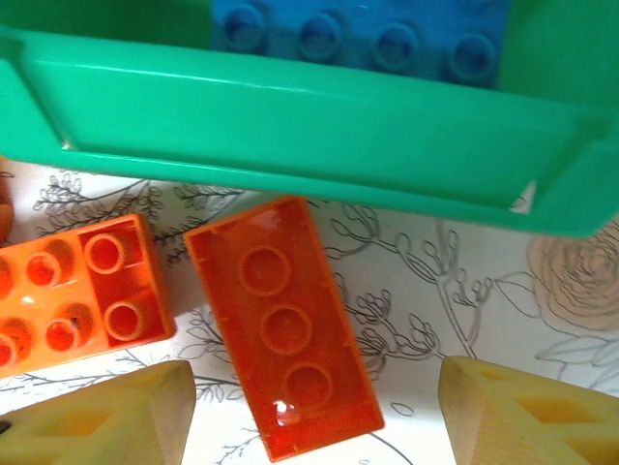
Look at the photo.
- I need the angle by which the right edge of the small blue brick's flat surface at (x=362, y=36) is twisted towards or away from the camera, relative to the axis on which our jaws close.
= Towards by 3°
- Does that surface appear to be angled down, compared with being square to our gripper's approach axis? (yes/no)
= No
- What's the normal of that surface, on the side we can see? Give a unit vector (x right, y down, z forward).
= [-0.05, 0.15, -0.99]
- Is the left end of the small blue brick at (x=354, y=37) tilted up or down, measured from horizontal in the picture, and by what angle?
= Up by 5°
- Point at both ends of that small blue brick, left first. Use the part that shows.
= (x=211, y=25) and (x=503, y=51)
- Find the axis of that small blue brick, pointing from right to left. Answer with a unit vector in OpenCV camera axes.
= [-0.99, -0.11, 0.04]
